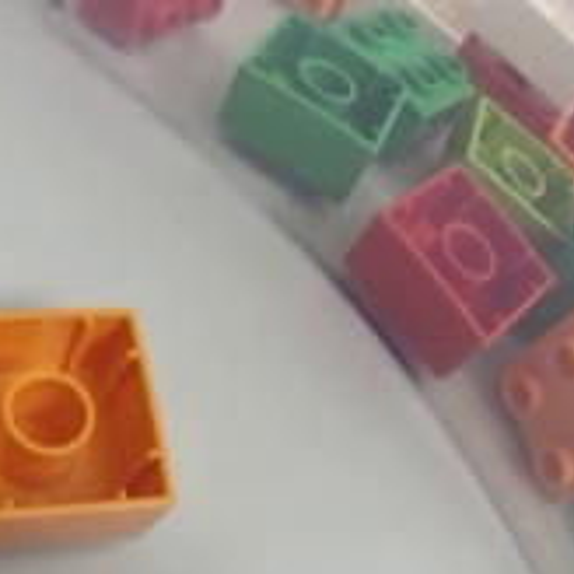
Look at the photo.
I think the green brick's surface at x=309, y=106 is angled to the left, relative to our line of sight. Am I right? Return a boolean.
True
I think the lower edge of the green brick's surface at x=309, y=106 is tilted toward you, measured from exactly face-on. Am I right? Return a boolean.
False
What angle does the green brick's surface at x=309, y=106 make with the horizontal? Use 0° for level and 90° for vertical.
85°
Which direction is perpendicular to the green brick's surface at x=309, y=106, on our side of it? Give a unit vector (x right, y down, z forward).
[-0.66, 0.45, -0.60]
